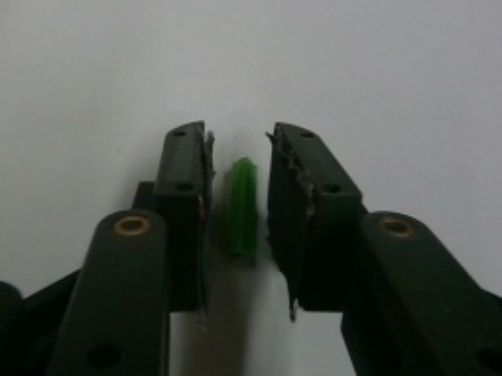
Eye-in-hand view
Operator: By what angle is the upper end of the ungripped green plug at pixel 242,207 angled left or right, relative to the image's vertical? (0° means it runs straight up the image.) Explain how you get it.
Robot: Ends: upper 243,158; lower 240,258
Result: right by 2°
